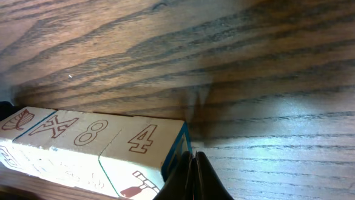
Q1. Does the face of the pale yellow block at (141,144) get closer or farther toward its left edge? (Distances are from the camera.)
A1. farther

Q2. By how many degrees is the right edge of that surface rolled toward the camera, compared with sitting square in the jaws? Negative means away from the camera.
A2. 8

